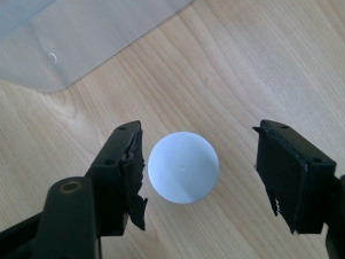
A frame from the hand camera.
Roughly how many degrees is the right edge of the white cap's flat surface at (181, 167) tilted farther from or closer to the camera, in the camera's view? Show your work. Normal (right, down, forward): x=-0.08, y=-0.09, z=-0.99
Result: closer by 3°
